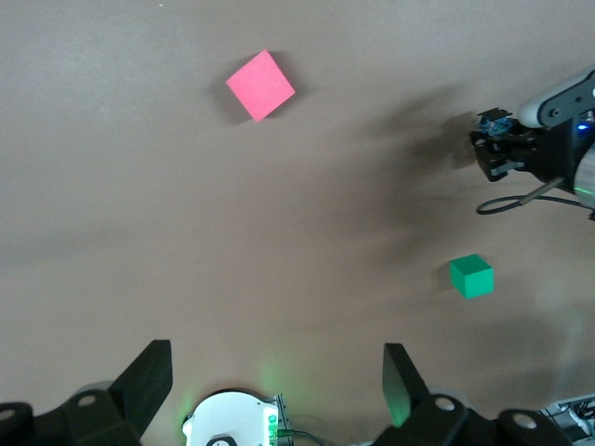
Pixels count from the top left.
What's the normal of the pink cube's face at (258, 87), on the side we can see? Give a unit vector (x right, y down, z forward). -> [0.13, 0.40, -0.91]
